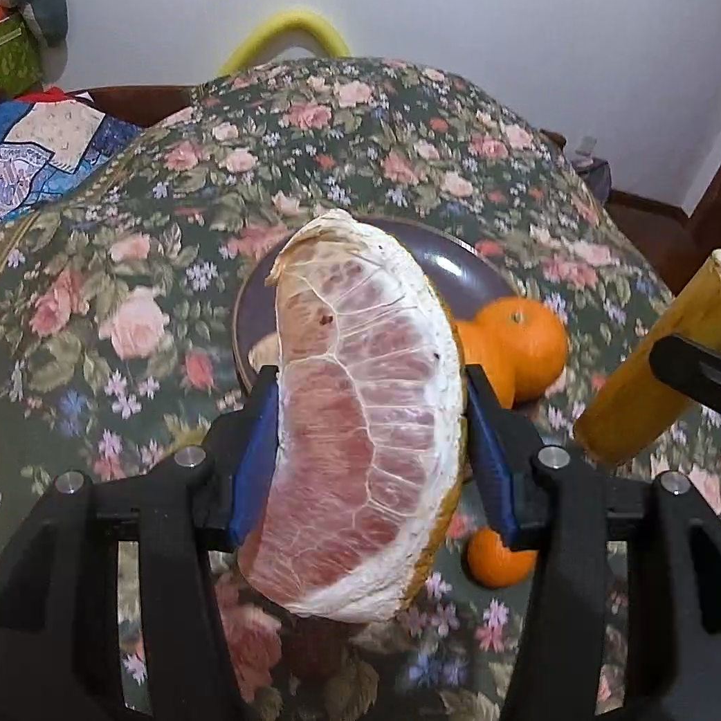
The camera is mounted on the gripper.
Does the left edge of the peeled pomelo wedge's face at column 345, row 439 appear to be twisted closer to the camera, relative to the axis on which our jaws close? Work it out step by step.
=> Normal (right, down, forward): [-0.34, -0.15, -0.93]
Line between the fingertips: [1.00, 0.01, -0.02]
Result: no
